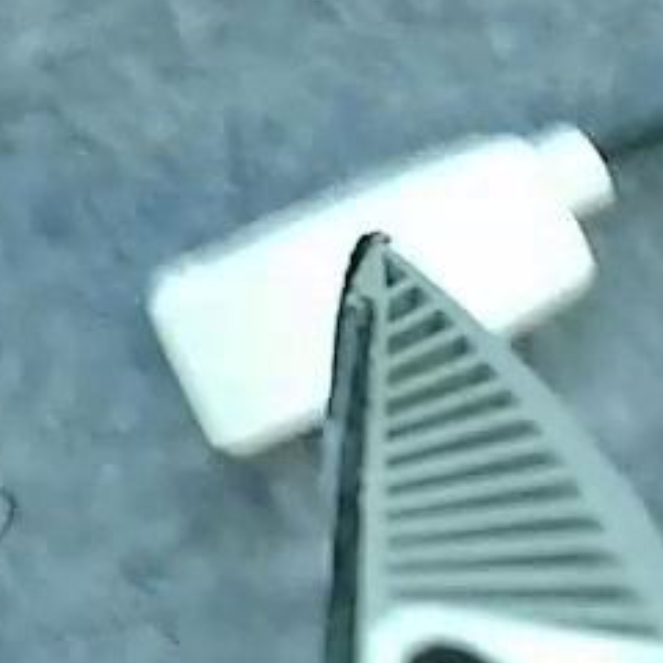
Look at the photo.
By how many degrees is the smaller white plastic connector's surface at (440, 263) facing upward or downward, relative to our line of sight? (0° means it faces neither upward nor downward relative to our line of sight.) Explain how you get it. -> Normal (right, down, forward): x=-0.16, y=0.18, z=-0.97
Result: down by 8 deg
